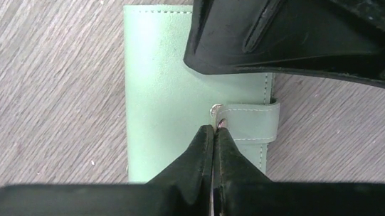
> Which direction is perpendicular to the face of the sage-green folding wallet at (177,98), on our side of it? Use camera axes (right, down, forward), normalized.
x=-0.10, y=0.36, z=-0.93
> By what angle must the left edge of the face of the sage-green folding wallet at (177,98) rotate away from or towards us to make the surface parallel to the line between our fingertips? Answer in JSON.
{"turn": "towards", "degrees": 1}
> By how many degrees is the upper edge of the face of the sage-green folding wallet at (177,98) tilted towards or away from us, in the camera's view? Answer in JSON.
{"direction": "towards", "degrees": 19}
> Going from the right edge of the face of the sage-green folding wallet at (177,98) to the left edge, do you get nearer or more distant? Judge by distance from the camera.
More distant.
